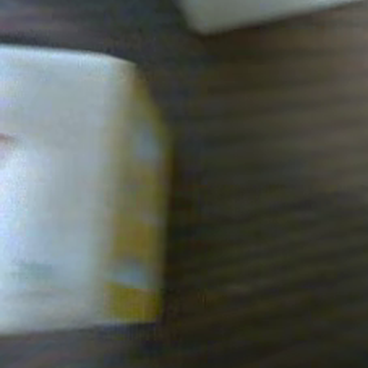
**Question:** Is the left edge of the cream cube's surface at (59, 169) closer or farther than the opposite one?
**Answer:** farther

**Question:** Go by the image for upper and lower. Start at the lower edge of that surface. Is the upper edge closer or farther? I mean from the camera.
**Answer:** farther

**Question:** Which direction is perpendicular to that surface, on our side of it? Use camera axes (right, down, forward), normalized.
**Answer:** x=-0.07, y=-0.25, z=-0.97

